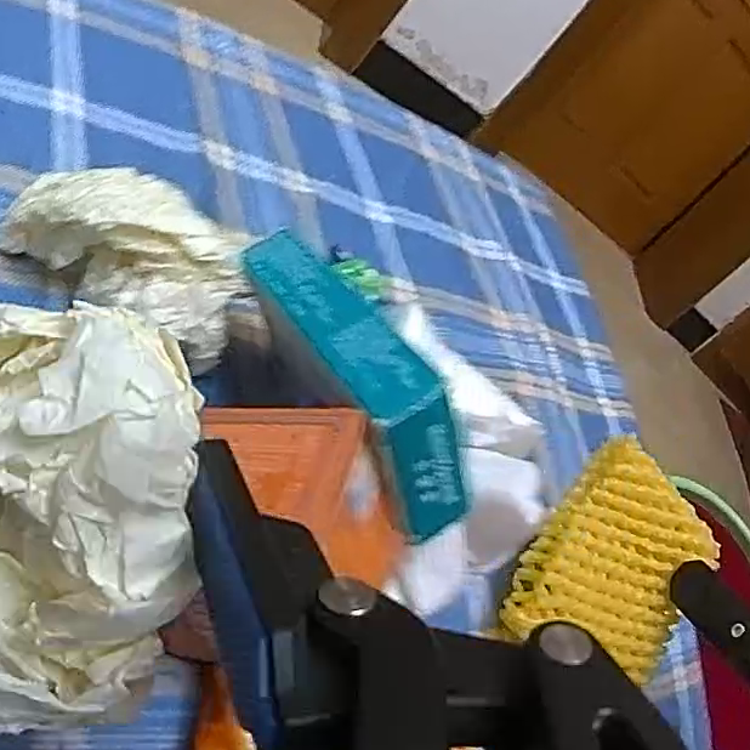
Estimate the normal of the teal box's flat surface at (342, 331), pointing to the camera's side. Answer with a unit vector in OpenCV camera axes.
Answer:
(-0.12, -0.73, -0.67)
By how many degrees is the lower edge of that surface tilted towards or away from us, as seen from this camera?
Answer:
51° towards
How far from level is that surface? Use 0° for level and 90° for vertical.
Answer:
47°
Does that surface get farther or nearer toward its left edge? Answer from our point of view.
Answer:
farther
